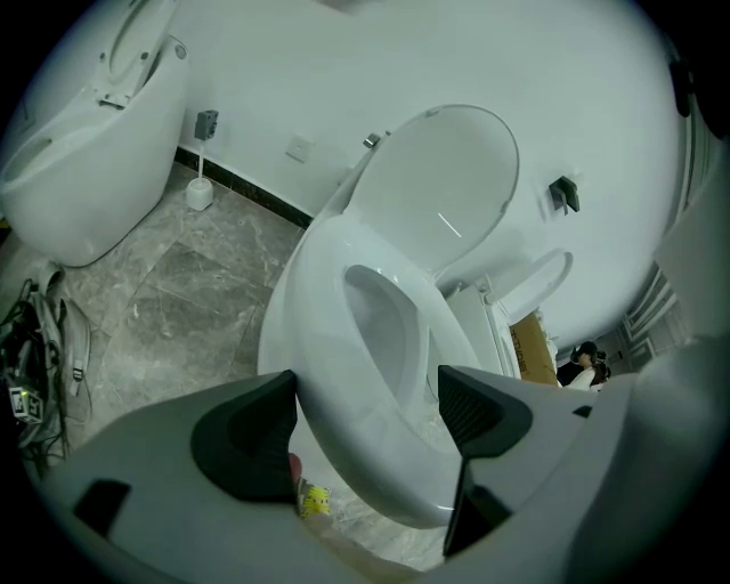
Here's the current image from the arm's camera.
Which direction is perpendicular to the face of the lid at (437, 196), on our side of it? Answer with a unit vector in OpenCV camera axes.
x=-0.03, y=0.61, z=-0.79
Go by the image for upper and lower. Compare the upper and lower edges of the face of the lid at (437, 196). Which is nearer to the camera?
Upper
